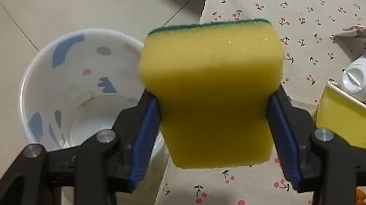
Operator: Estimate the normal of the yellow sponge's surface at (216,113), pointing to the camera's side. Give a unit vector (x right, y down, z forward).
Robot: (-0.10, 0.70, -0.71)
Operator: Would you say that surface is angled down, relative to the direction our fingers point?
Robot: yes
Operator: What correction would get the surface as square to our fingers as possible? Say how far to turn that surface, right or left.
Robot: turn it right by 1°
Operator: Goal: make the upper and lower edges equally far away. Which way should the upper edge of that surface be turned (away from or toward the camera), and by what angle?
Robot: turn it away from the camera by 47°
